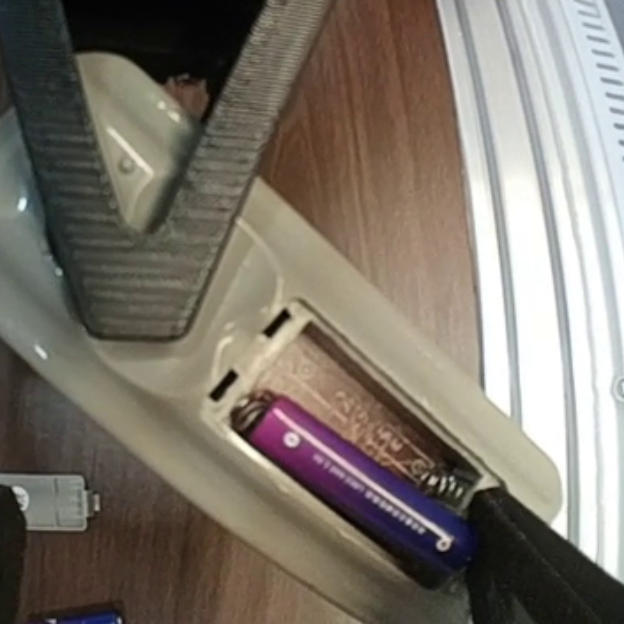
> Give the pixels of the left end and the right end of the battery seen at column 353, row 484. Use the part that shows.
column 245, row 400 and column 466, row 565
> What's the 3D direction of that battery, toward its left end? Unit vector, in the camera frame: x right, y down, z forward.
(-0.76, -0.63, -0.13)
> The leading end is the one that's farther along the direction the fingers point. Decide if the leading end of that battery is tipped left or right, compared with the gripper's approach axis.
Left
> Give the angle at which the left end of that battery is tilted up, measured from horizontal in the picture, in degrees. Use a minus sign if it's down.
37
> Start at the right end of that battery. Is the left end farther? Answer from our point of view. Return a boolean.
False
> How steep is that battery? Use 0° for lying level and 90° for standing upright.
11°
